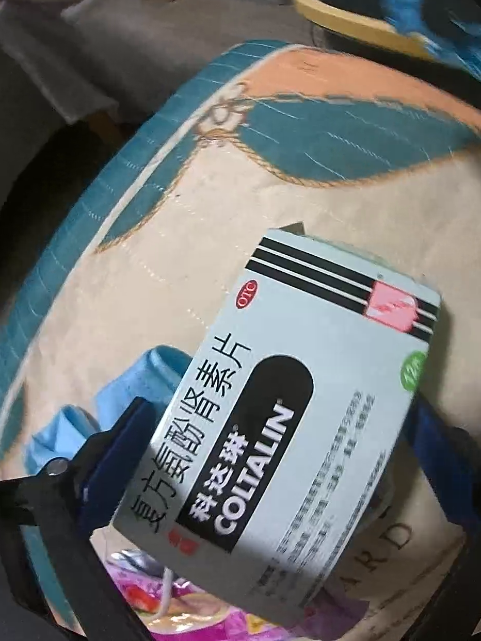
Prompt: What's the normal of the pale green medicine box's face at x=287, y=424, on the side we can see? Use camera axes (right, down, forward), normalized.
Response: x=-0.22, y=-0.35, z=-0.91

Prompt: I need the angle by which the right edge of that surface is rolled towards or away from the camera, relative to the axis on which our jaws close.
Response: 7 deg towards the camera

